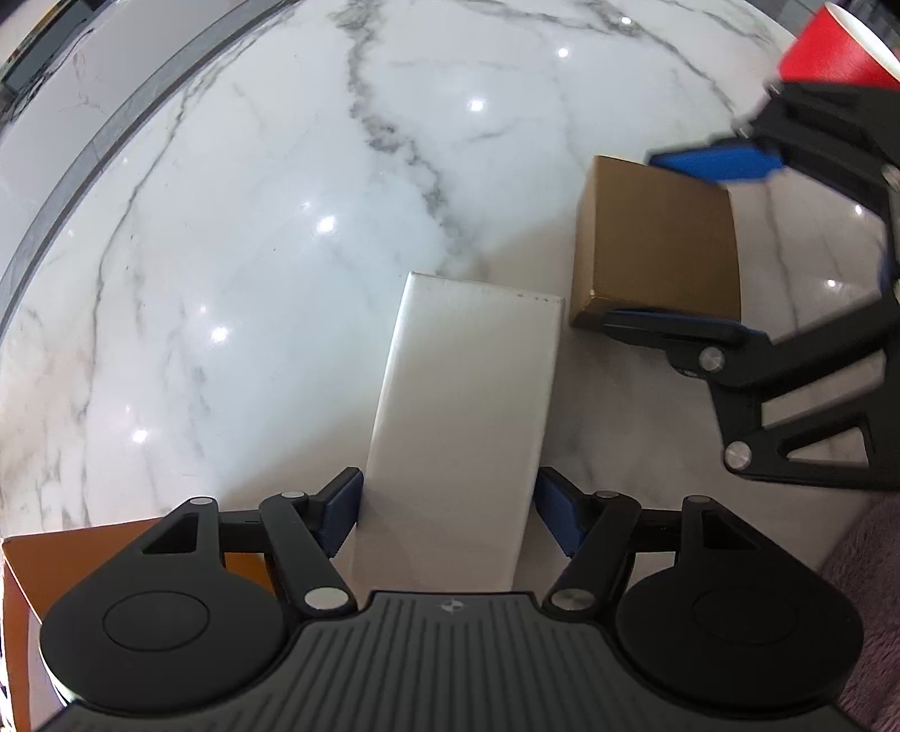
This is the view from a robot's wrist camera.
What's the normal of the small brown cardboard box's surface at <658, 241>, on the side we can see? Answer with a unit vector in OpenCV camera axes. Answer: [-0.13, -0.14, -0.98]
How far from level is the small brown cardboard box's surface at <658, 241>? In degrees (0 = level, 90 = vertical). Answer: 2°
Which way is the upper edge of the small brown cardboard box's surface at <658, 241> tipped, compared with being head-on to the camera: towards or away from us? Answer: away
